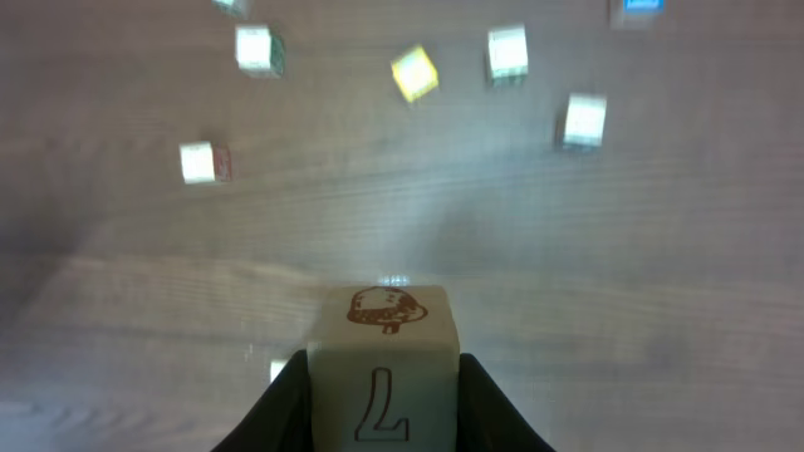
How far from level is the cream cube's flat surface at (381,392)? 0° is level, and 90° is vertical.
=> 8°
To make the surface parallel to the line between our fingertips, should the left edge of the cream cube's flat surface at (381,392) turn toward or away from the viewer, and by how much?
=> 0°
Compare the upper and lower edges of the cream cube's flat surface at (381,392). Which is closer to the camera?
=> the upper edge
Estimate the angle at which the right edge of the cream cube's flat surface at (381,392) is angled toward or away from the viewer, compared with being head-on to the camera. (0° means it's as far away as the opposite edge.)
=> 3° toward the viewer
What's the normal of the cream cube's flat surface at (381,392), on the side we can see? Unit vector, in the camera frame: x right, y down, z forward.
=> (0.00, 0.09, -1.00)
